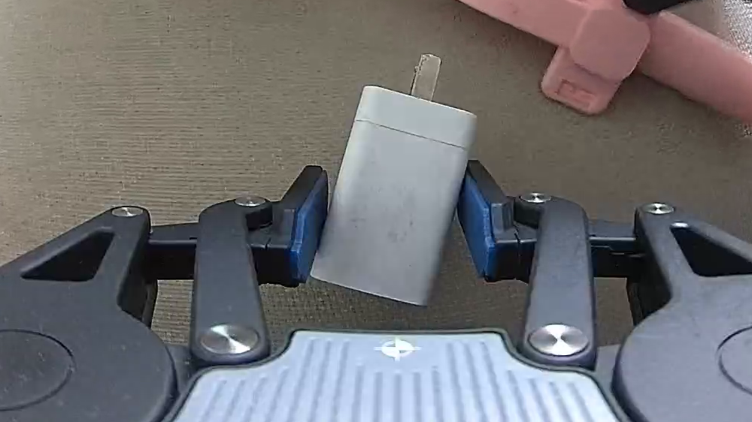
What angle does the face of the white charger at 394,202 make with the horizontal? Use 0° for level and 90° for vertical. 18 deg
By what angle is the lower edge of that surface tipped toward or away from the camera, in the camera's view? 4 deg away
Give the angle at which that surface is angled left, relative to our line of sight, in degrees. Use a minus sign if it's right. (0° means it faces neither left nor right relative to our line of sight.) 1
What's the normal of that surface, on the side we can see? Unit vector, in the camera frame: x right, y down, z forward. x=-0.04, y=0.08, z=-1.00
